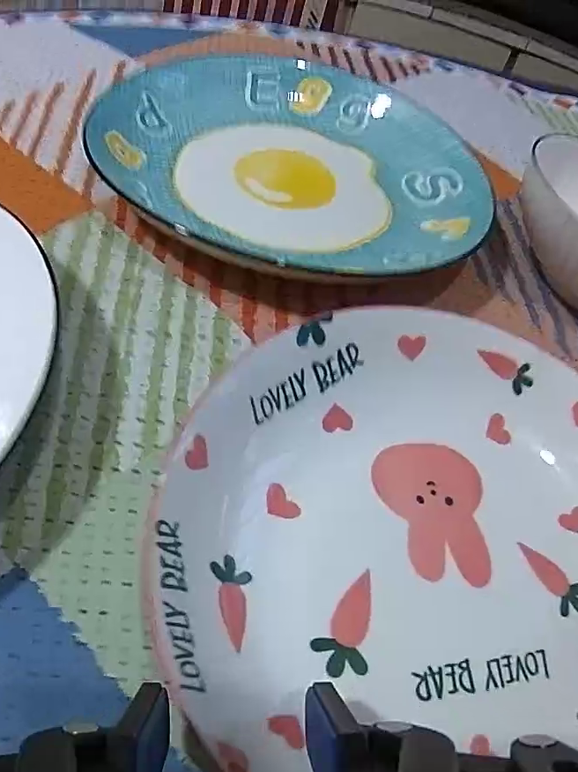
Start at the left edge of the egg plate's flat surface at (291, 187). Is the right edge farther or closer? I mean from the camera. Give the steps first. Normal (right, down, forward): x=0.19, y=-0.59, z=-0.78
Result: Farther
